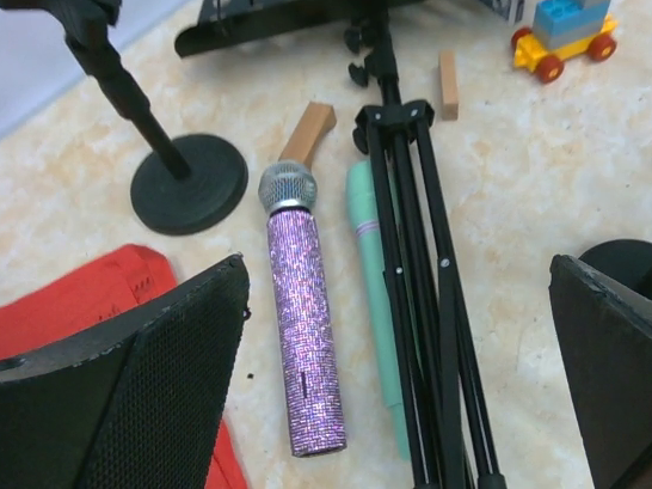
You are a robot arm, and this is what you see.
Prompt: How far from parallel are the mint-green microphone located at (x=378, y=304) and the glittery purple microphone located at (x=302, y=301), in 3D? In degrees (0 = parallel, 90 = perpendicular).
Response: 3°.

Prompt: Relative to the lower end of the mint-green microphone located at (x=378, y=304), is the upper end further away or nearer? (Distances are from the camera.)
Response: Further away.

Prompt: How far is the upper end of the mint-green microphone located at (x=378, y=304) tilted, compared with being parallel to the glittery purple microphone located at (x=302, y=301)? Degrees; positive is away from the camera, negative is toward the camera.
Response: -1

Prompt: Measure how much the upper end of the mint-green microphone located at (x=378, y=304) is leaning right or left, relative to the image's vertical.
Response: Left by 9°.

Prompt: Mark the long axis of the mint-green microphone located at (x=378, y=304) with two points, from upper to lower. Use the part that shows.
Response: (x=355, y=162) and (x=404, y=460)

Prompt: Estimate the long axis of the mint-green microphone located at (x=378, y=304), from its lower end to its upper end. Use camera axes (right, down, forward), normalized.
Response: (-0.11, -0.91, 0.41)

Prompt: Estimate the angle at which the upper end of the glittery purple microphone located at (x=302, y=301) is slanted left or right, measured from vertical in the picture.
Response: Left by 8°.

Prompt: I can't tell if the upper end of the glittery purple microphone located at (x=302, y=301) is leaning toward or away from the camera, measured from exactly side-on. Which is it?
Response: Away from the camera.

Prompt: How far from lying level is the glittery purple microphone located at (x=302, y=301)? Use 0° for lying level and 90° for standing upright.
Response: 3°.

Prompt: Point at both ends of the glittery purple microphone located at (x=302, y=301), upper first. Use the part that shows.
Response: (x=283, y=160) and (x=322, y=453)

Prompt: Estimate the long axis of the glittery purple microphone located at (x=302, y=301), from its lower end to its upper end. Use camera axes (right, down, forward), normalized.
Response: (-0.15, -0.89, 0.43)

